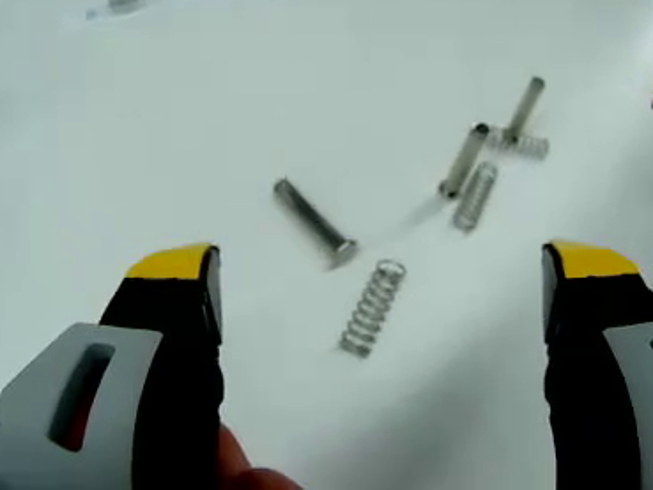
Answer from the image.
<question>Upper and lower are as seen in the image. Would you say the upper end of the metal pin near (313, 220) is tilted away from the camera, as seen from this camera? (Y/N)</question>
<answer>Y</answer>
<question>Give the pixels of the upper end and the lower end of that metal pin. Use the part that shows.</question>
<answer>(277, 182) and (351, 256)</answer>
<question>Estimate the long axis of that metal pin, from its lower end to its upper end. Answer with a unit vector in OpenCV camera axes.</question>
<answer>x=-0.66, y=-0.67, z=0.34</answer>
